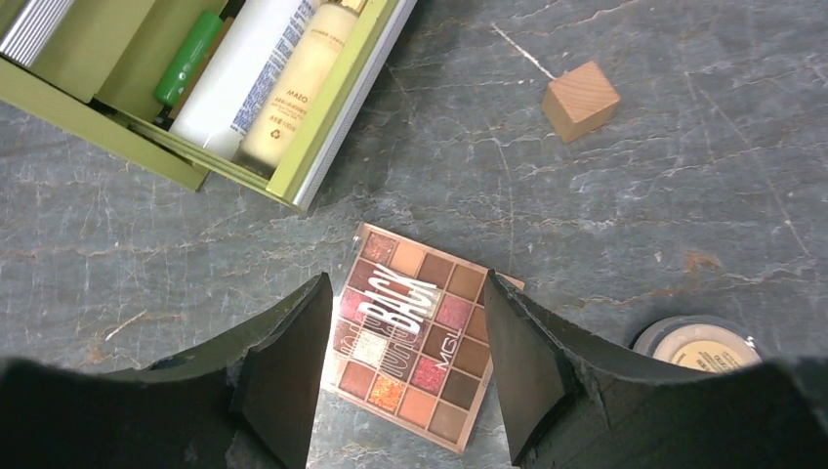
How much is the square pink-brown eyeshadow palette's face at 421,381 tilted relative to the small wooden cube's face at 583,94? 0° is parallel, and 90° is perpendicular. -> 0°
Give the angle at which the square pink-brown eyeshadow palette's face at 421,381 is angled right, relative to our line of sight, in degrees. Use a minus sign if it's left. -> -8
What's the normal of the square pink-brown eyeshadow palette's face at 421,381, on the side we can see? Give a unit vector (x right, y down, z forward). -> x=-0.15, y=-0.20, z=-0.97
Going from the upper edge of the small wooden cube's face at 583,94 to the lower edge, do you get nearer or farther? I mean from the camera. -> nearer
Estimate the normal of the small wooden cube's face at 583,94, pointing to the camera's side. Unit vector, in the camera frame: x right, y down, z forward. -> x=-0.16, y=-0.20, z=-0.97
